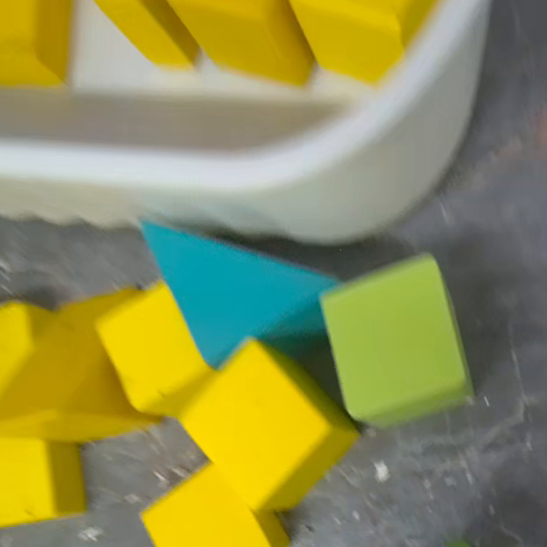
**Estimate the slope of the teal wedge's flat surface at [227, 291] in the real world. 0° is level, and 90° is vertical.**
1°

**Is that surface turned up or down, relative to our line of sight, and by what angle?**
up by 17°

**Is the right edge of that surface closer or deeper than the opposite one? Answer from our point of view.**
closer

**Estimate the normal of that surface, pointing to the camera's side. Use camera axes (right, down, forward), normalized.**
x=-0.38, y=-0.29, z=-0.88

